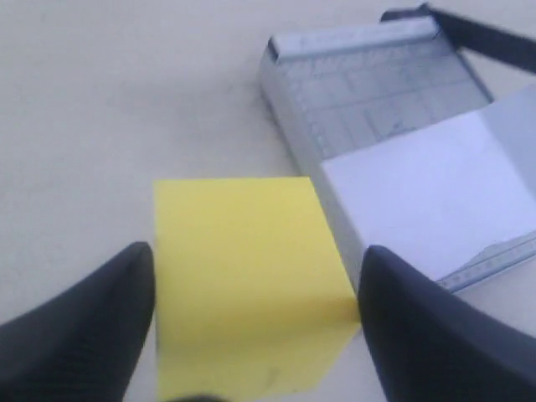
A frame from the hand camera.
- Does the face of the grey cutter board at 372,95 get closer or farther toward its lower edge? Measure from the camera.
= Closer
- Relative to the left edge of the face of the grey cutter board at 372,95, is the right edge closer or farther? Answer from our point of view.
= Farther
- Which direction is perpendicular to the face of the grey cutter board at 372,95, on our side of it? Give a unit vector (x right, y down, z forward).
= (0.21, -0.42, -0.88)
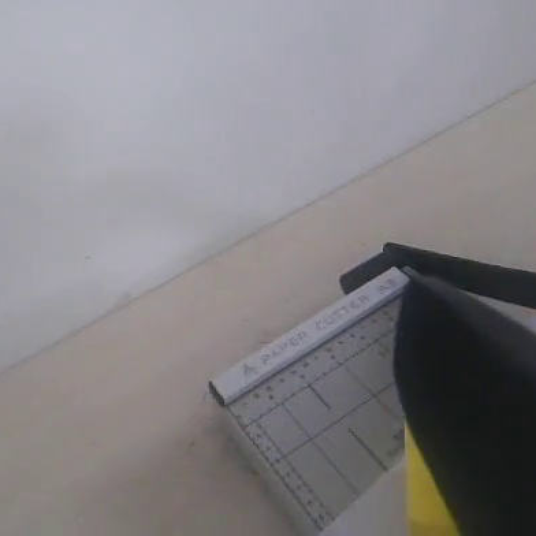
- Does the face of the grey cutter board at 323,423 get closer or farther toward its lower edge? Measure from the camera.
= Closer
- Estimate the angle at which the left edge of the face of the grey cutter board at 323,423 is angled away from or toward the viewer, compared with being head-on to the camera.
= 2° away
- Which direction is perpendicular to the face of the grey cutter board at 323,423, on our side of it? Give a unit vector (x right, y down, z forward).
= (-0.10, -0.68, -0.73)
